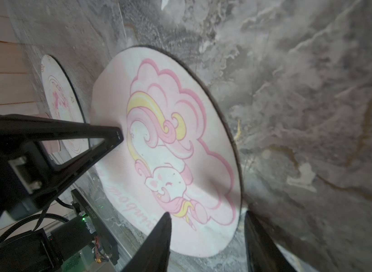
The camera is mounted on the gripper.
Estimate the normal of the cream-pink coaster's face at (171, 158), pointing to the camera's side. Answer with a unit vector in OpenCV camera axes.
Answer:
(-0.66, 0.29, -0.69)
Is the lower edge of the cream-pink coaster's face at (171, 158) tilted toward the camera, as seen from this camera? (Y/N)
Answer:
N
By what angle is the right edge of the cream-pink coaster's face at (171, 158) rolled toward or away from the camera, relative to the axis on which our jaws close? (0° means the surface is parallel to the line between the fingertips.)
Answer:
33° toward the camera
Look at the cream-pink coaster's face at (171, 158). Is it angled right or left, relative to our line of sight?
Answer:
left
